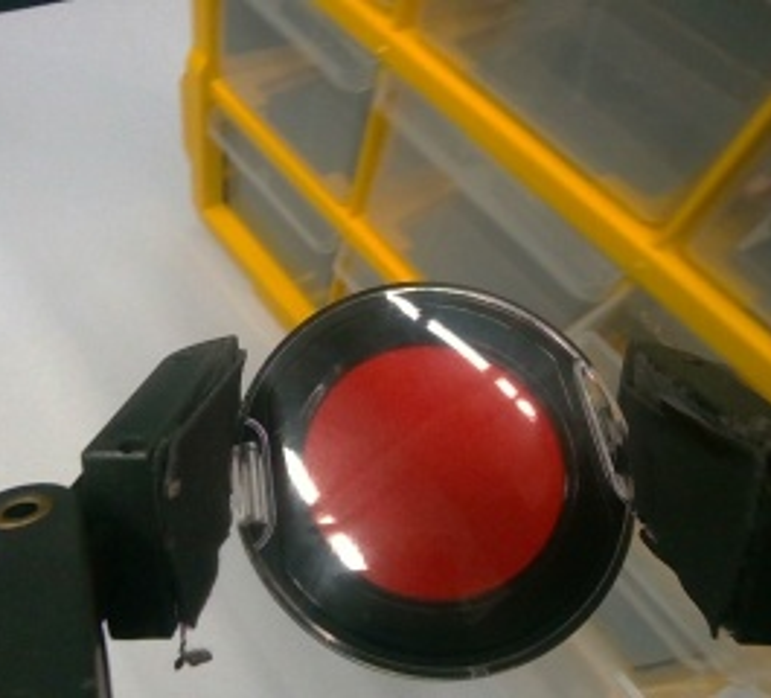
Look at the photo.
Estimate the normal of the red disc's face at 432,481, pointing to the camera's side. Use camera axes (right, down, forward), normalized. (-0.01, -0.48, -0.88)
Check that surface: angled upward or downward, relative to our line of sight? up
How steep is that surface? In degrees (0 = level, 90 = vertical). 13°
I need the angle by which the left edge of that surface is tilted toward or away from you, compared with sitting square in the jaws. away by 3°
